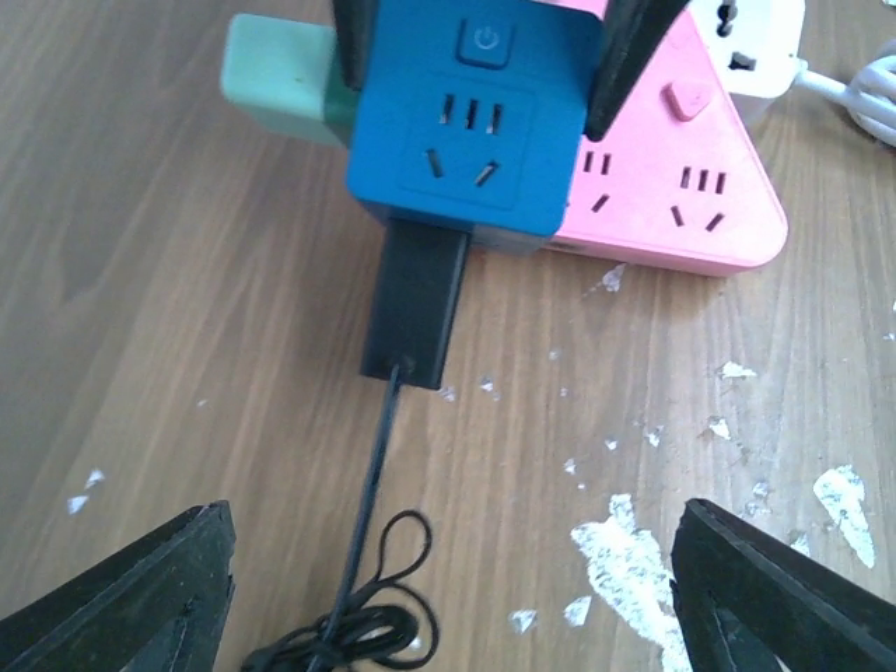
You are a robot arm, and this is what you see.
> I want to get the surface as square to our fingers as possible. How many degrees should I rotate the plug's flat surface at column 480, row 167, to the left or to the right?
turn it right by 2 degrees
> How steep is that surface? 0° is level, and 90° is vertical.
25 degrees
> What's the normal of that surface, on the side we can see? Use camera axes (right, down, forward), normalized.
[-0.04, 0.08, -1.00]
